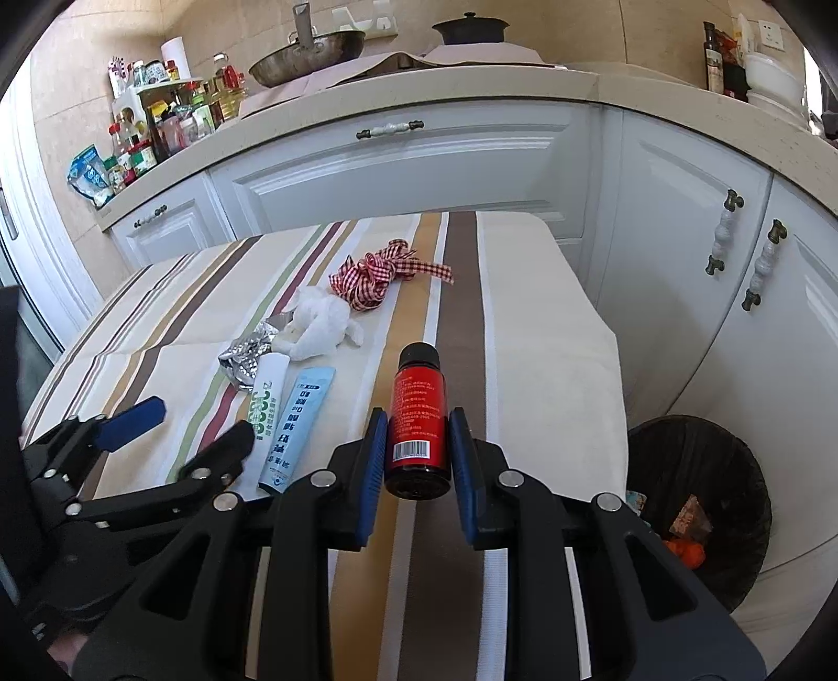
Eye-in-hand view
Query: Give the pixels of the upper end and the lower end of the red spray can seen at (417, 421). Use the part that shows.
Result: (419, 342) and (416, 500)
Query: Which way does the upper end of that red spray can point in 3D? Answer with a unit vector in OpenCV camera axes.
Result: x=0.01, y=-0.62, z=0.78
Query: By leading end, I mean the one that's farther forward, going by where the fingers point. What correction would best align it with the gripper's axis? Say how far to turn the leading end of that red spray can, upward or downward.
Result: turn it 23 degrees down
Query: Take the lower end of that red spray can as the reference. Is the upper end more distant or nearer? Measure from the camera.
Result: more distant
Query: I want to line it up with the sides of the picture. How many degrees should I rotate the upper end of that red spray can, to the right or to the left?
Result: turn it 1 degree left
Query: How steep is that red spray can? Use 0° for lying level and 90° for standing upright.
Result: 6 degrees
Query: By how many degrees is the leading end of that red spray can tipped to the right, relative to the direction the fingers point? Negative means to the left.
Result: 1
